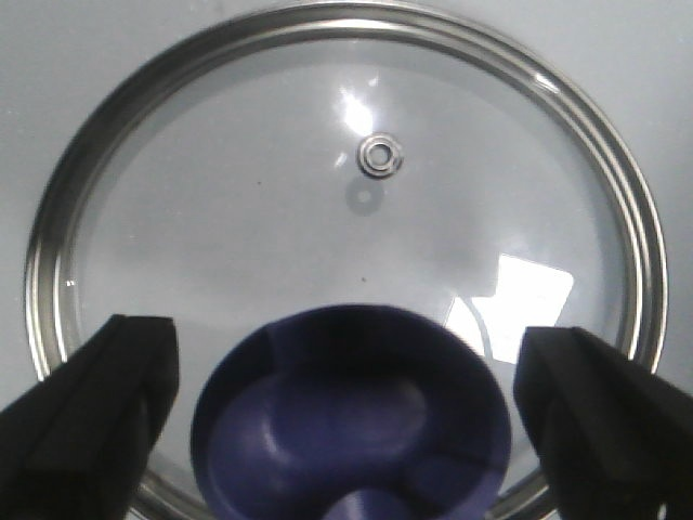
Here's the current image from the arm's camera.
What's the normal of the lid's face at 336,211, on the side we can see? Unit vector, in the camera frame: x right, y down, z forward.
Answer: [0.01, 0.33, -0.95]
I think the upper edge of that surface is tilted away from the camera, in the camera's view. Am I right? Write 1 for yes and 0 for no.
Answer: 0
